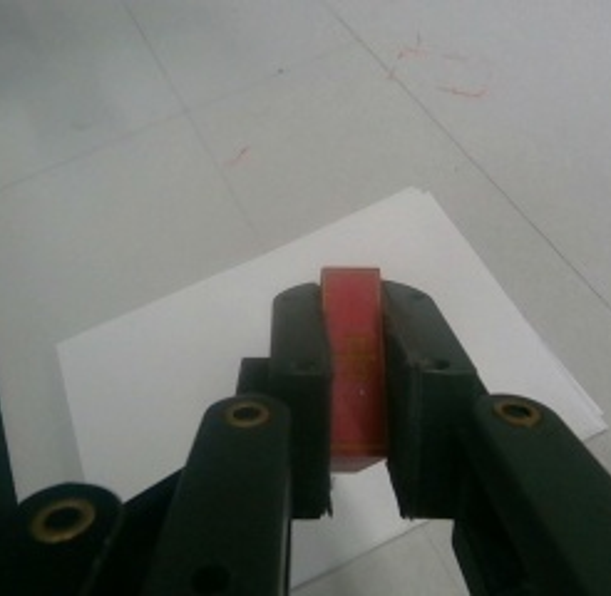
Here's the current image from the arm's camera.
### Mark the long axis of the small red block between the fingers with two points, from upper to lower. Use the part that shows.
(352, 266) and (363, 470)

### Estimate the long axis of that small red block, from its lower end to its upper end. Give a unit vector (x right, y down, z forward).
x=0.00, y=-0.87, z=0.49

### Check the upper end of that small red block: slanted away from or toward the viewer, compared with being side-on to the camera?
away from the viewer

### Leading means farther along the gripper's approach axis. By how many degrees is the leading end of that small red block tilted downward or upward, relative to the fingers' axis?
upward by 43 degrees

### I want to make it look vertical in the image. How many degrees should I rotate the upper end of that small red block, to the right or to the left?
turn it to the right by 3 degrees

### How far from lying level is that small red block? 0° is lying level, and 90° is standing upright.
1 degree

